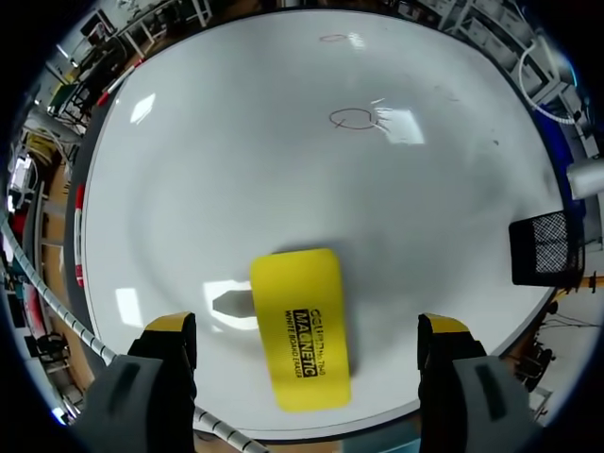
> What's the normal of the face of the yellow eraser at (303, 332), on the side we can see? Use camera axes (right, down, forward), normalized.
x=-0.02, y=-0.18, z=-0.98
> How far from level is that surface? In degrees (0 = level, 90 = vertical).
2°.
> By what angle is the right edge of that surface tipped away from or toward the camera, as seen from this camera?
Toward the camera by 1°.
